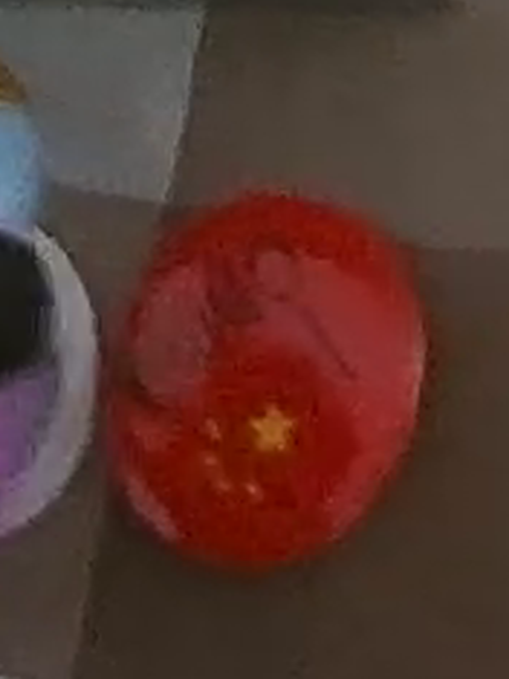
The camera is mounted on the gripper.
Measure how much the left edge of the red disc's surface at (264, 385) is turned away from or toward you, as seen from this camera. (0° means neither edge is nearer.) Away by 35°
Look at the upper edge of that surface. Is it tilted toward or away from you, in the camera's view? Away
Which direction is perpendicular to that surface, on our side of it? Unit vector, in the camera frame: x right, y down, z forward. [-0.56, -0.22, -0.80]
